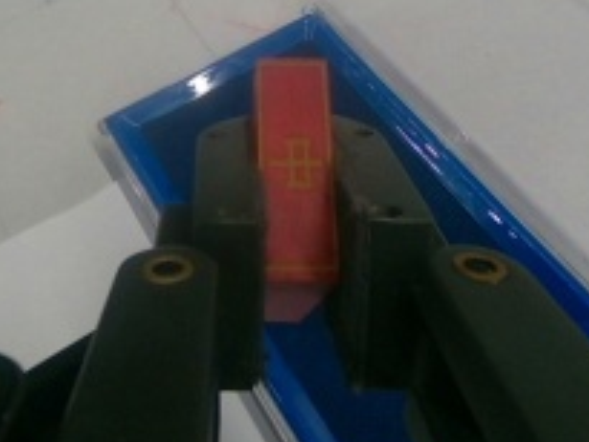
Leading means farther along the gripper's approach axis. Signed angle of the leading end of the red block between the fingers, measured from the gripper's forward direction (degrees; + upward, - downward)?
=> 46
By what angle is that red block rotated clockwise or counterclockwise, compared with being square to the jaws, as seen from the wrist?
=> Counterclockwise by 1°.
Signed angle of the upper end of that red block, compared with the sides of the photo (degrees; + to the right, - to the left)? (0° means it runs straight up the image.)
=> -4
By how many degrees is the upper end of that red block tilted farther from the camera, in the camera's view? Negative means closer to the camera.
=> 22
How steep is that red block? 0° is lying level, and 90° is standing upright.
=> 7°.
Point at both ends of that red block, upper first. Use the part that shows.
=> 288,58 and 305,319
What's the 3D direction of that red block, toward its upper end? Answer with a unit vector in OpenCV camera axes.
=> [-0.05, -0.95, 0.30]
